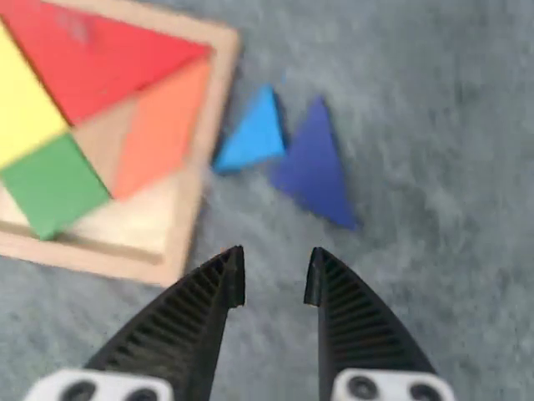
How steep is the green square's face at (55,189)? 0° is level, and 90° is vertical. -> 3°
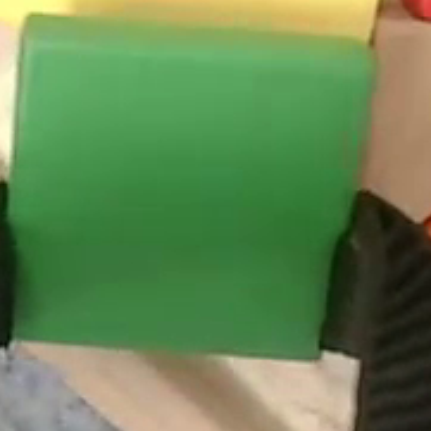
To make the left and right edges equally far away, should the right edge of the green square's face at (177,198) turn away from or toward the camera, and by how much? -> turn it 3° toward the camera
